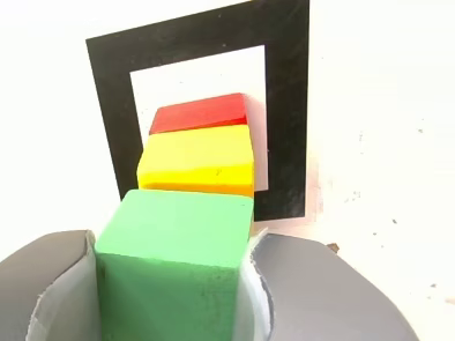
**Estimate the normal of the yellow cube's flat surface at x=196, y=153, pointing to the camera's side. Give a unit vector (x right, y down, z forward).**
[-0.03, -0.91, -0.42]

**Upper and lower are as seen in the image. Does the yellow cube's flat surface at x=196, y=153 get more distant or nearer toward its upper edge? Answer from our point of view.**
more distant

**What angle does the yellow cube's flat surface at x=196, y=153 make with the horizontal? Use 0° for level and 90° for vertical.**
88 degrees

